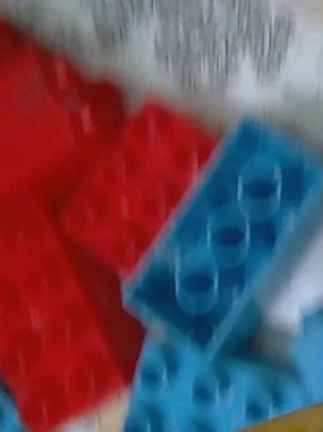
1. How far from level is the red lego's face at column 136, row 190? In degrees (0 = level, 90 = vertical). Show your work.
Normal (right, down, forward): (-0.55, -0.02, -0.84)
Up: (-0.56, -0.03, -0.83)
Result: 1°
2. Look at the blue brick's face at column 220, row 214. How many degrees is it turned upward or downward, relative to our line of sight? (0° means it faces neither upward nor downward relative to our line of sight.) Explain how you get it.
Normal (right, down, forward): (-0.57, -0.02, -0.82)
Result: up by 1°
